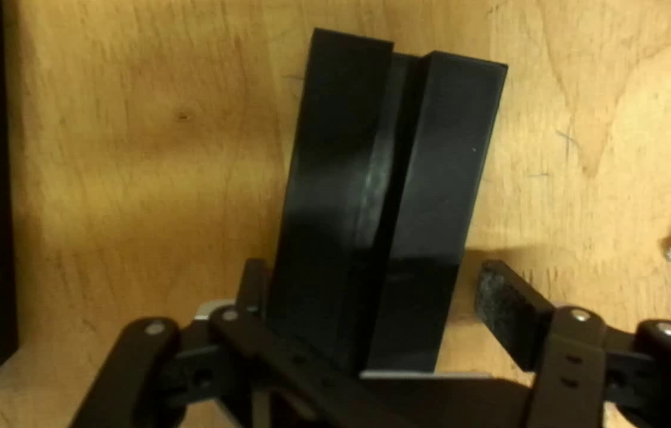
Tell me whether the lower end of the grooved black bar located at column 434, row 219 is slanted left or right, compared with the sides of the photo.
Left.

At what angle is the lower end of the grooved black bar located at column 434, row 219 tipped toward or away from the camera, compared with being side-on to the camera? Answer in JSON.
{"direction": "away", "degrees": 10}

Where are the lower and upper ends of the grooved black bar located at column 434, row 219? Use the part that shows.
column 404, row 378 and column 466, row 53

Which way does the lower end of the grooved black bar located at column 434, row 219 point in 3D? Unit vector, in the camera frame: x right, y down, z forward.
(-0.14, 0.97, 0.17)

